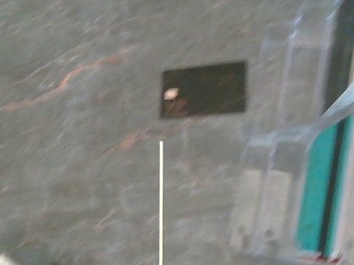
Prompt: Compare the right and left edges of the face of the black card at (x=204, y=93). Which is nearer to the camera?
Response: Right

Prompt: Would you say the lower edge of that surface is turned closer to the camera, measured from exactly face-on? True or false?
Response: True

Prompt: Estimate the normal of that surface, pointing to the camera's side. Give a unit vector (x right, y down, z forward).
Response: x=-0.27, y=-0.33, z=-0.91

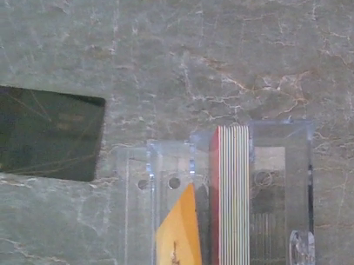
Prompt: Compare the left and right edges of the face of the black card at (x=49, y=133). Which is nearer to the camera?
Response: Right

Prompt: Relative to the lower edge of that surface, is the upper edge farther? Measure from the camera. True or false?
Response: True

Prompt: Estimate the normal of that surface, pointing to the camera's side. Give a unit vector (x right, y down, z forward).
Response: x=-0.23, y=-0.19, z=-0.96

